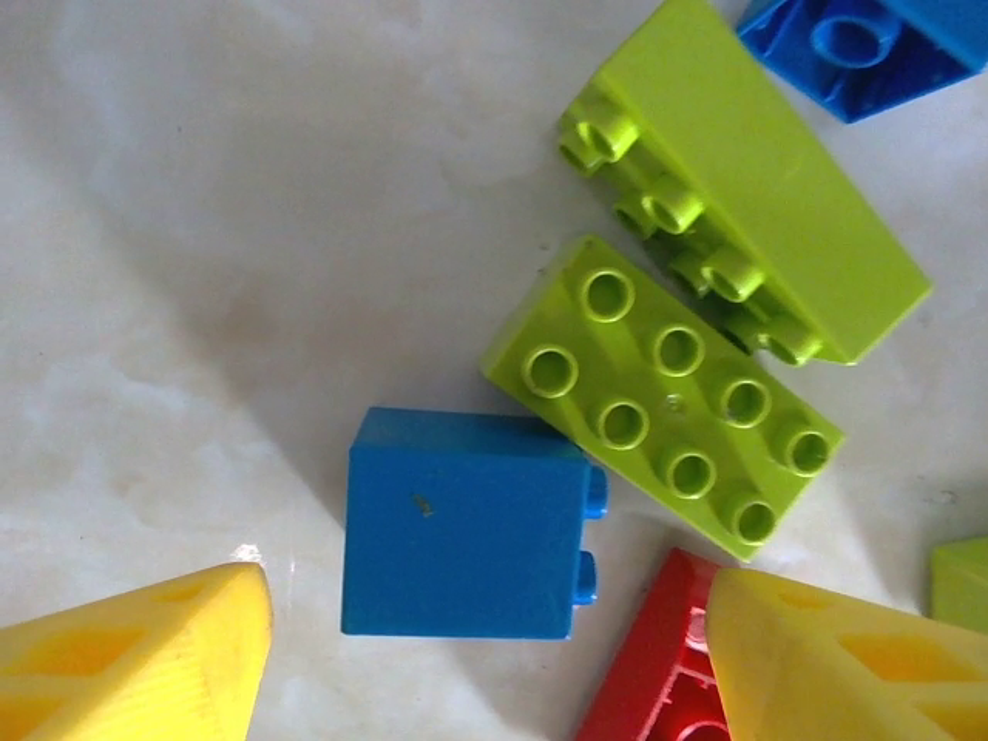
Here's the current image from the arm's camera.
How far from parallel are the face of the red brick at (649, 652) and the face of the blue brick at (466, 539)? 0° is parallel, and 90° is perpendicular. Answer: 89°
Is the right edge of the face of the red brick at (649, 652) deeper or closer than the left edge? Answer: closer
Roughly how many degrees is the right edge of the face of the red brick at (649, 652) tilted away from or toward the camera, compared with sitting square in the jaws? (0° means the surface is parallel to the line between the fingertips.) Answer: toward by 64°
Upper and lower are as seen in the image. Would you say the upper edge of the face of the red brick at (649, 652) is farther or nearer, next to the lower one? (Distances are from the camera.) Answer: farther
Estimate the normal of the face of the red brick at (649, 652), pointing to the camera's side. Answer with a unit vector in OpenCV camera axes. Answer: (-0.90, -0.43, -0.11)
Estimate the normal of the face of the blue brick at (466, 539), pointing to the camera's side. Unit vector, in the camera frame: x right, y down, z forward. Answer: (0.10, 0.11, -0.99)
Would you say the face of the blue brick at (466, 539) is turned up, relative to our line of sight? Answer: no
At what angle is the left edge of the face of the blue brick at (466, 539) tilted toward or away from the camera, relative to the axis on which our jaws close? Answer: toward by 5°
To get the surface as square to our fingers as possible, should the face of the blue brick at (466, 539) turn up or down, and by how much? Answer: turn it down by 19°
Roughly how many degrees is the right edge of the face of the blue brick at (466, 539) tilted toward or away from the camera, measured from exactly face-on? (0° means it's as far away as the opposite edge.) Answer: away by 3°
